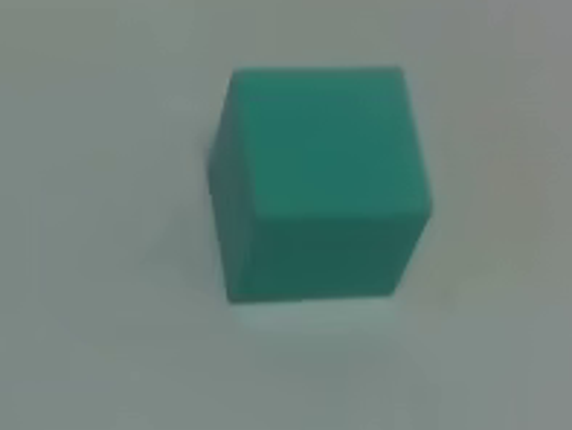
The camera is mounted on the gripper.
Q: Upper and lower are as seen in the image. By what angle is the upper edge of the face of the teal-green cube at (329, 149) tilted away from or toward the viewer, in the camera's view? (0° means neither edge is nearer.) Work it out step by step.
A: Normal (right, down, forward): (0.17, -0.51, -0.84)
Result: 34 degrees away.
